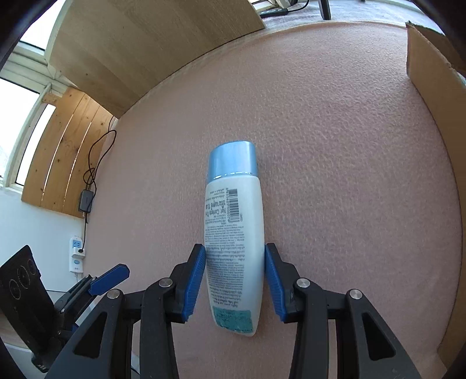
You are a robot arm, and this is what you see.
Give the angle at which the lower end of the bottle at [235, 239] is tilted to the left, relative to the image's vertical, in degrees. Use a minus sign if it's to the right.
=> -1
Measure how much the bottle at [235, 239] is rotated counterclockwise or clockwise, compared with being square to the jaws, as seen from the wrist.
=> 1° CCW
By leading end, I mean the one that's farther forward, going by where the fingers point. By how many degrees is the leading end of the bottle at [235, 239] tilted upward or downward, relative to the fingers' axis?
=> 64° up
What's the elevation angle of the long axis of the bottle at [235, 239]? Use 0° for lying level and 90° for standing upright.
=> 4°
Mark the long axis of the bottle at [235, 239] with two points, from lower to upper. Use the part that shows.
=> [236, 336] and [234, 141]
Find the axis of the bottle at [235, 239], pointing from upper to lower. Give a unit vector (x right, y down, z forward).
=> x=0.01, y=0.96, z=-0.26
